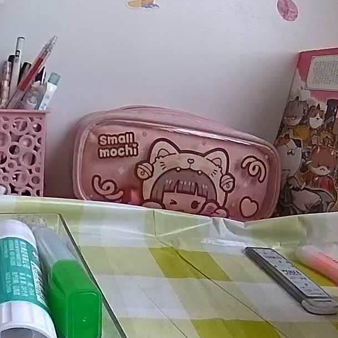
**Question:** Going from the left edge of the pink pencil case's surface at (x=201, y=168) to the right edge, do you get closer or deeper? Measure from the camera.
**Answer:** deeper

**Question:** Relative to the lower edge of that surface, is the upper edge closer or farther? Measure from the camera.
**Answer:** closer

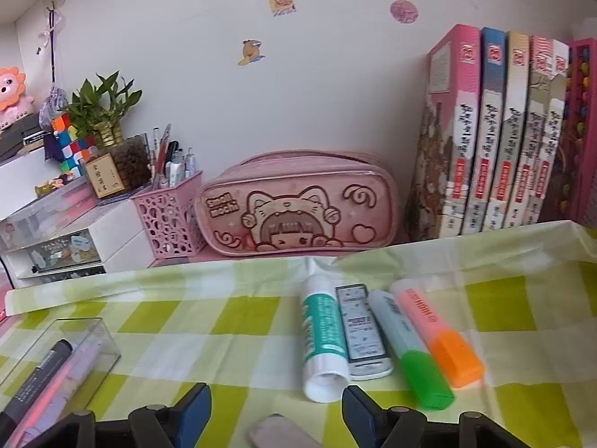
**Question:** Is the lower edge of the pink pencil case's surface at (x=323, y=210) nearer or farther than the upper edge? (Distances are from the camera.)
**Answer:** farther

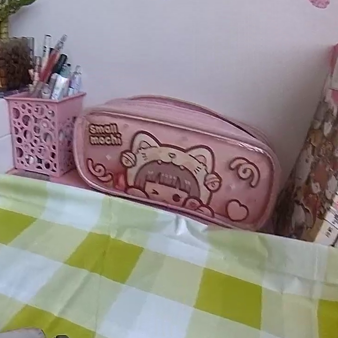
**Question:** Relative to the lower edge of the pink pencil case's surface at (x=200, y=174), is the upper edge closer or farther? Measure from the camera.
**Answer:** closer

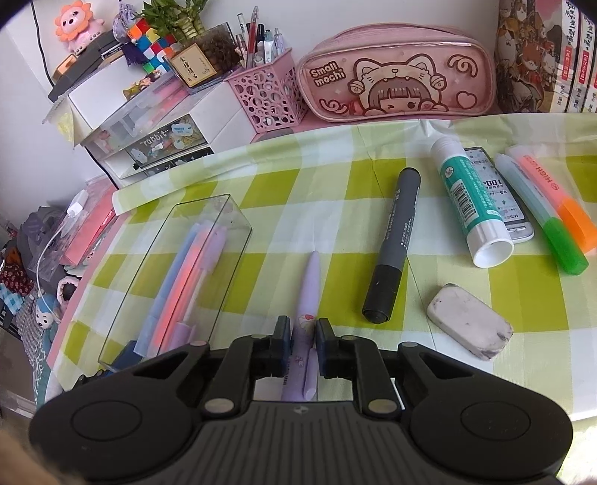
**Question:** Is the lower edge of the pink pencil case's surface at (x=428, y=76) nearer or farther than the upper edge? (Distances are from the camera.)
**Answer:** farther

